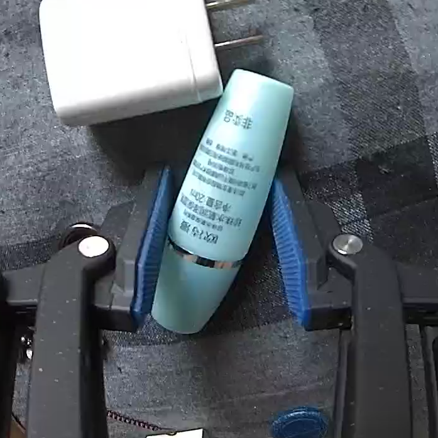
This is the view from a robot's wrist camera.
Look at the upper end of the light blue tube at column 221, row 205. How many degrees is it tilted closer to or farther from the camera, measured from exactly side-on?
18° closer.
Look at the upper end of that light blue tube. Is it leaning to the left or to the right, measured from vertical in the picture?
Right.
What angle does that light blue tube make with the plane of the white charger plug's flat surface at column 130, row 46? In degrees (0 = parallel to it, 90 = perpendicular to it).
1°.
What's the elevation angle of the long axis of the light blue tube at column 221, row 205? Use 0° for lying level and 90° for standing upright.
2°.
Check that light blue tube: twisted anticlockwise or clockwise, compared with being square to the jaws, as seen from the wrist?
Clockwise.
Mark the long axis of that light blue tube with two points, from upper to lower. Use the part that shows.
column 258, row 74 and column 181, row 333
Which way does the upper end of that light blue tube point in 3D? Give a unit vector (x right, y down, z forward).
[0.27, -0.92, -0.30]
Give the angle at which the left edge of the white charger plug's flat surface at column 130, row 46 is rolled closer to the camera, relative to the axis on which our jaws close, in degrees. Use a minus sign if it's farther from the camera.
-1
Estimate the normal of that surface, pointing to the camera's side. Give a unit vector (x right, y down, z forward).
[-0.02, 0.33, -0.94]
